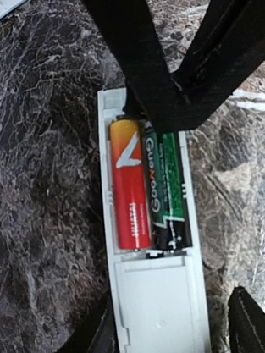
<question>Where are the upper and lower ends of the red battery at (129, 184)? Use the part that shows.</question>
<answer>(123, 119) and (135, 249)</answer>
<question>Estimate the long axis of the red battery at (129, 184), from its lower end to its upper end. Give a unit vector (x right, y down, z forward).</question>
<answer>x=-0.09, y=-0.97, z=0.23</answer>
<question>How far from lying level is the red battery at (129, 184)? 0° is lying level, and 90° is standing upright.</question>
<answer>2 degrees</answer>
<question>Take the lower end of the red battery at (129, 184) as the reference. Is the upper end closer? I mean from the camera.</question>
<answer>nope</answer>
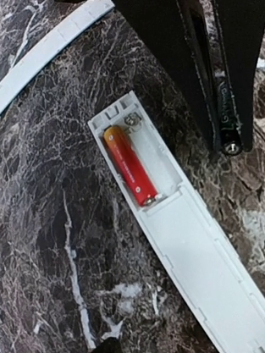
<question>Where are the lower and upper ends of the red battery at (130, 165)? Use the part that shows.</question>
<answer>(150, 203) and (110, 127)</answer>
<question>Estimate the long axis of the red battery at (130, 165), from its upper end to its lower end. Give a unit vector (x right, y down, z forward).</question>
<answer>x=0.44, y=0.81, z=-0.38</answer>
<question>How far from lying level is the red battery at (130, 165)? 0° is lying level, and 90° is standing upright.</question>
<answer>1 degree</answer>
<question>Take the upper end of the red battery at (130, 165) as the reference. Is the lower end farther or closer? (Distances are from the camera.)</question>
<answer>closer</answer>
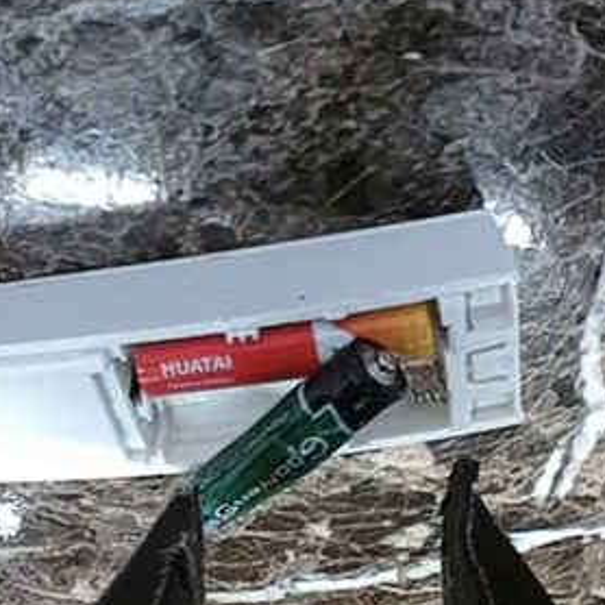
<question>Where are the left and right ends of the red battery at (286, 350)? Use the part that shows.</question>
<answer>(137, 379) and (433, 316)</answer>
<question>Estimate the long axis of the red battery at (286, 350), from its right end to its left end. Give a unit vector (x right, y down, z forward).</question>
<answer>x=-0.97, y=0.22, z=0.12</answer>
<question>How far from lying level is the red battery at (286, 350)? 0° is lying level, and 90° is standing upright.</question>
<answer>1 degree</answer>
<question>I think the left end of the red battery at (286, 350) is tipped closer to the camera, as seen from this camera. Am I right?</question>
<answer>nope</answer>
